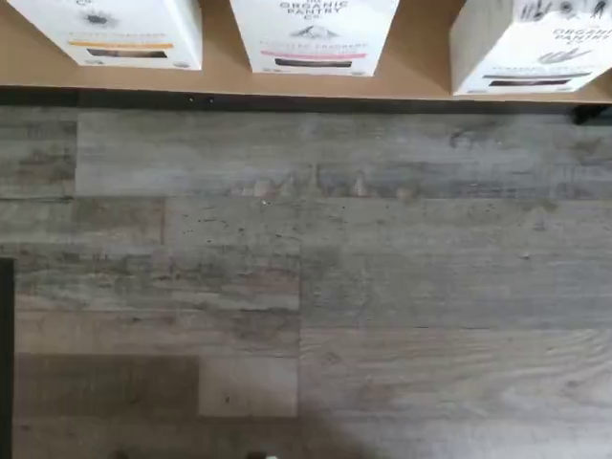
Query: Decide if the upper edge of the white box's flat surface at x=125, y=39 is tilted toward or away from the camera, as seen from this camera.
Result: toward the camera
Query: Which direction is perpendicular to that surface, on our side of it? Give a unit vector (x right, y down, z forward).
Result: (-0.01, 1.00, -0.07)
